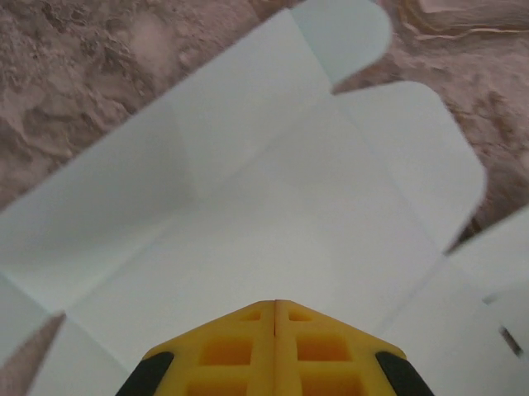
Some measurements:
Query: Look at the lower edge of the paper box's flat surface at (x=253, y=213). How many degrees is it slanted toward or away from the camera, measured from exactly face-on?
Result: away from the camera by 4°
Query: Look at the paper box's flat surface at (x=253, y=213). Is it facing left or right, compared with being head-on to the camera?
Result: right
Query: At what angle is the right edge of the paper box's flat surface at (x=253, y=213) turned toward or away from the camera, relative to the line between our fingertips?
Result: away from the camera by 17°
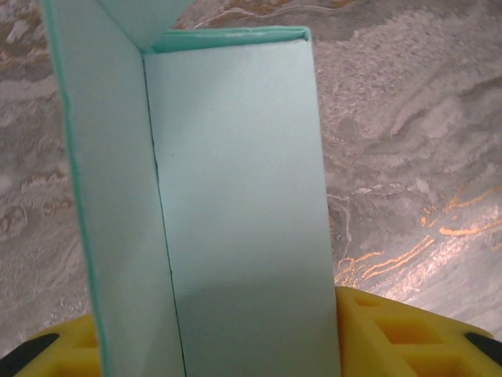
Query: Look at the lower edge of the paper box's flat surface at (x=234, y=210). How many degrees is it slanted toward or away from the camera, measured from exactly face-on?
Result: away from the camera by 7°
